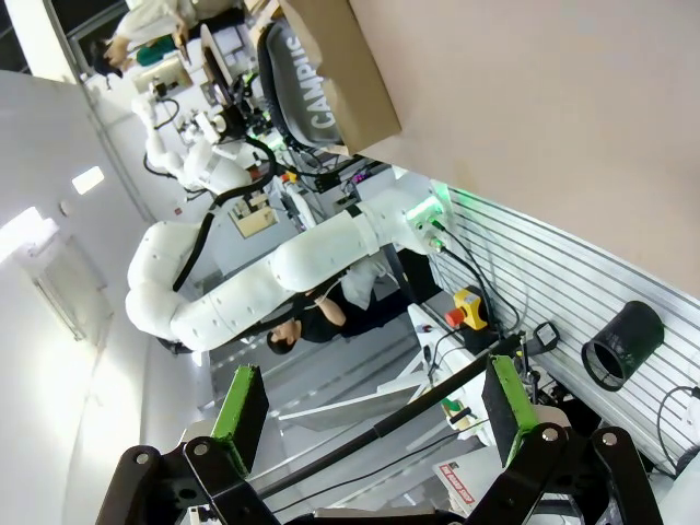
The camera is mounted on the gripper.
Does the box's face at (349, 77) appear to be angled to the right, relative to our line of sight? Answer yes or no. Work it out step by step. Normal (right, down, forward): [0.37, 0.33, -0.87]
Result: yes
